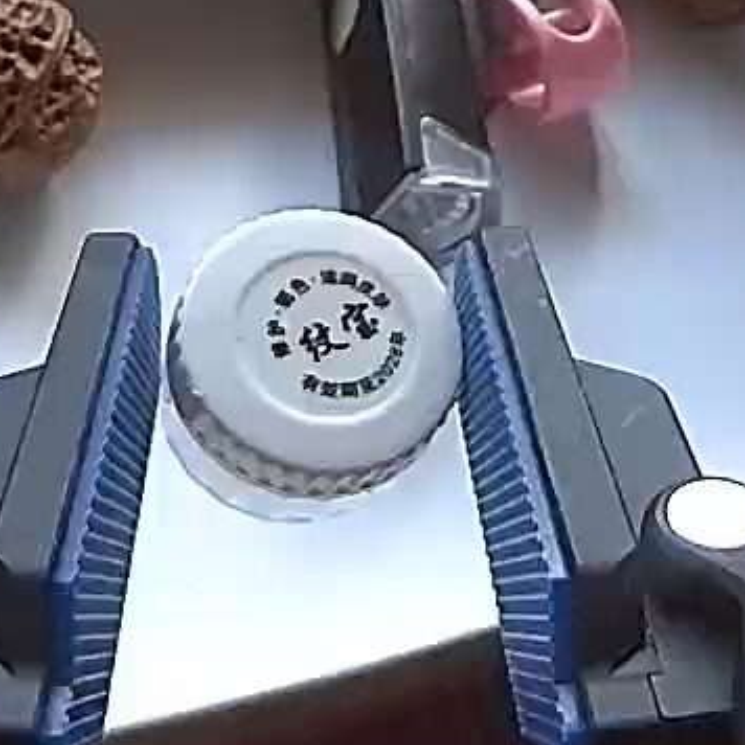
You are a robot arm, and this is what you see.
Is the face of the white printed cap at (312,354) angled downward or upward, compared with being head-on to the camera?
Up.

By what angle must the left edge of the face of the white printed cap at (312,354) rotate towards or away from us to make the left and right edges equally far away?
Turn it 9 deg away from us.

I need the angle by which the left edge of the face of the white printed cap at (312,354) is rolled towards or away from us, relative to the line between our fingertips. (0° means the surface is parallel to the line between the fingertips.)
7 deg towards.

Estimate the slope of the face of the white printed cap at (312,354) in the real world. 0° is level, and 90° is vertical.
7 deg.

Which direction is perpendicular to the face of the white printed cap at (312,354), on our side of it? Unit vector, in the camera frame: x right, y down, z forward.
[0.18, -0.35, -0.92]

